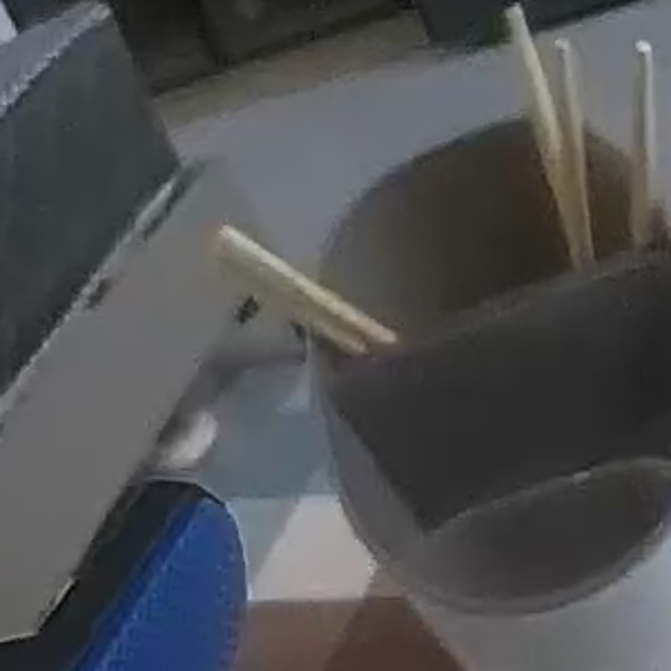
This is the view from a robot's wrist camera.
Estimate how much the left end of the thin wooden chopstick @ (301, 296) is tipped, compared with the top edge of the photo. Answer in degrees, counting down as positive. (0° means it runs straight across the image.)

-33

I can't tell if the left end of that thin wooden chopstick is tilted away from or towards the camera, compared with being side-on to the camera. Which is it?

Towards the camera.

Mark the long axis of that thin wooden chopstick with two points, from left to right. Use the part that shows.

(214, 239) and (390, 353)

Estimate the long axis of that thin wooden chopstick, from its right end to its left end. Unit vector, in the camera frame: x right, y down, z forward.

(-0.81, -0.51, -0.28)

